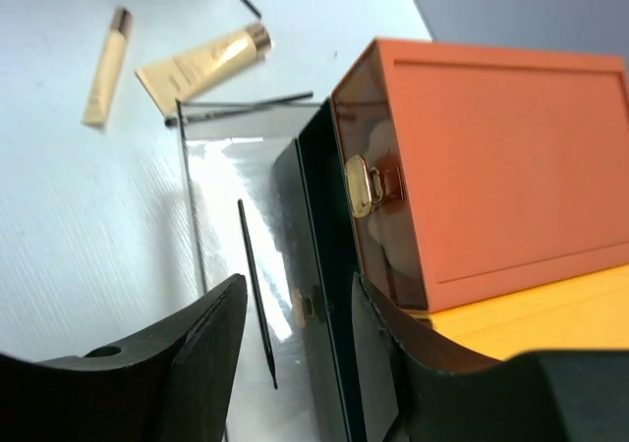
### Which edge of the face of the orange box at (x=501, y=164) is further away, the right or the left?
right

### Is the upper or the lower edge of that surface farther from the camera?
upper

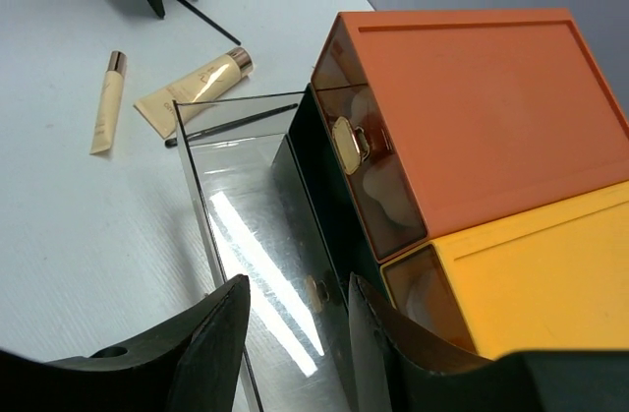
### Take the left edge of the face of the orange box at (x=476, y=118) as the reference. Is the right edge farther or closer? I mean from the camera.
farther

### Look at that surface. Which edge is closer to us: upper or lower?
lower

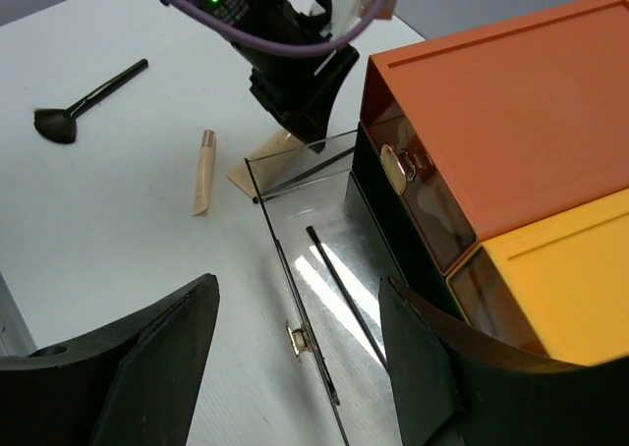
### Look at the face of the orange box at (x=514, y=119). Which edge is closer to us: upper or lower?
lower

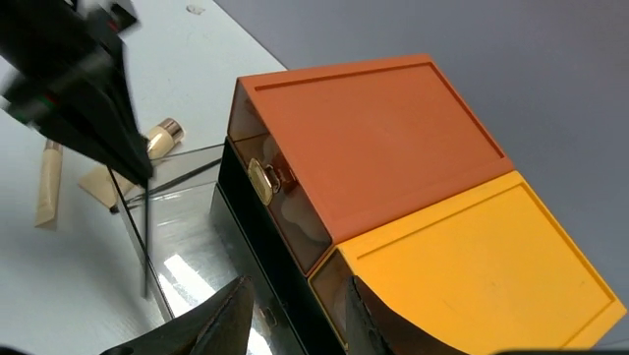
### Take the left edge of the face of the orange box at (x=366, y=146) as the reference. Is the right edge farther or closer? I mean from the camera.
farther

